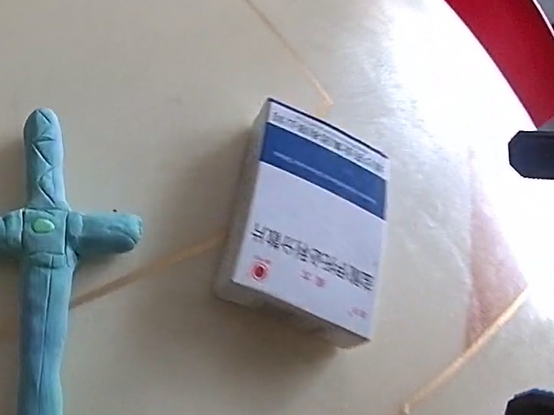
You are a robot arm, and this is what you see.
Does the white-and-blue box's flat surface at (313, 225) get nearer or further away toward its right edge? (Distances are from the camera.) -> Further away.
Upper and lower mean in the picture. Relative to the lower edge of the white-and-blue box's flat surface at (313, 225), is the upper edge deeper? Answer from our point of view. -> Yep.
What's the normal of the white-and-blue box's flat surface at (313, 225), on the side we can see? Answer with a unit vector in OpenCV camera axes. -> [0.41, -0.40, -0.82]
